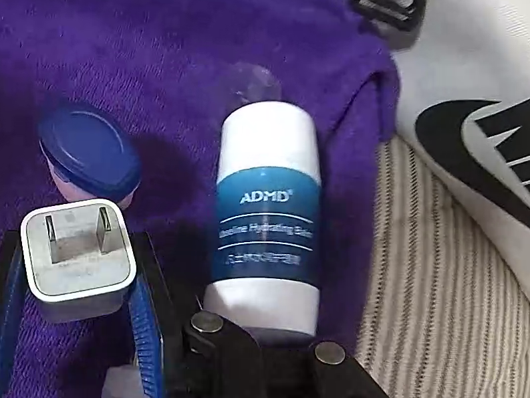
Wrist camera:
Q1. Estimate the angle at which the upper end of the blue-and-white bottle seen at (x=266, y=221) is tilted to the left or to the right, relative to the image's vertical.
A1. To the right by 6°

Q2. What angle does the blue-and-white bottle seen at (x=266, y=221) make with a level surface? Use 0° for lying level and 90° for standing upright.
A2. 1°

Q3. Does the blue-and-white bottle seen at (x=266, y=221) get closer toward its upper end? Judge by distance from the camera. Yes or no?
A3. No

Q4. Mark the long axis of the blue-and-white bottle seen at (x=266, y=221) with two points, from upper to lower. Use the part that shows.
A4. (x=273, y=100) and (x=249, y=341)

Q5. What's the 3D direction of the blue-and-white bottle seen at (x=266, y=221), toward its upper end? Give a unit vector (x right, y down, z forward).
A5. x=0.07, y=-0.90, z=0.44

